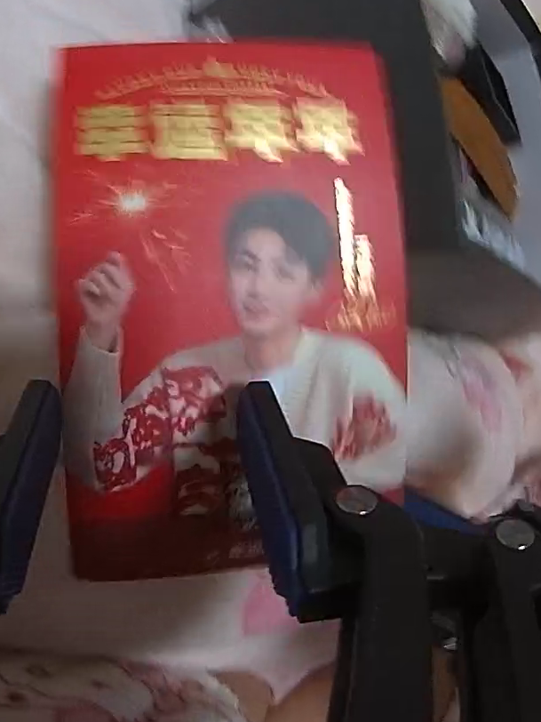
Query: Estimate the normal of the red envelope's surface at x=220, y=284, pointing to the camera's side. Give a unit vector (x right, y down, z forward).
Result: x=0.27, y=0.08, z=-0.96
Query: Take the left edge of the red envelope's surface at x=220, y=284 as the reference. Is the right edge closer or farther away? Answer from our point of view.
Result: farther away
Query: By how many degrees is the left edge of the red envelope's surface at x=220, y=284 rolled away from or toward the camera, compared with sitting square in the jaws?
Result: 2 deg toward
